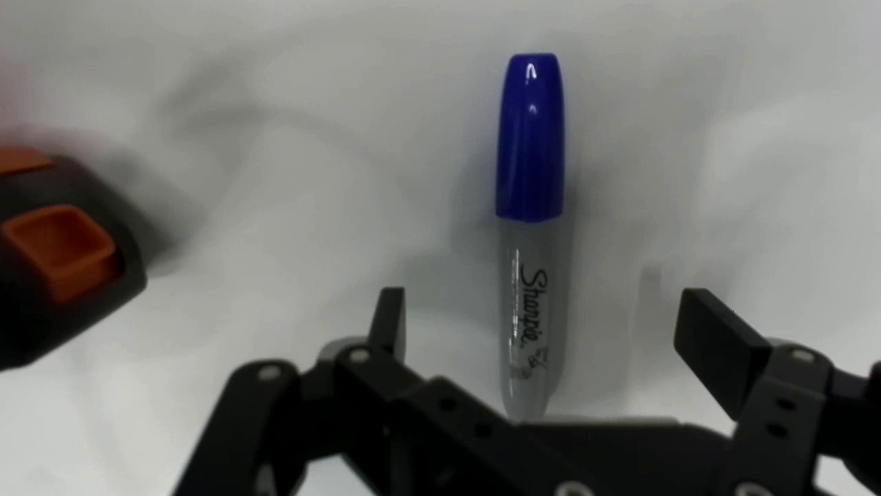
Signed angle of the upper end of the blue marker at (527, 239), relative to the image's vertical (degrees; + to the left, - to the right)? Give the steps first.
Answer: Ends: upper (532, 54); lower (522, 420)
Result: -2
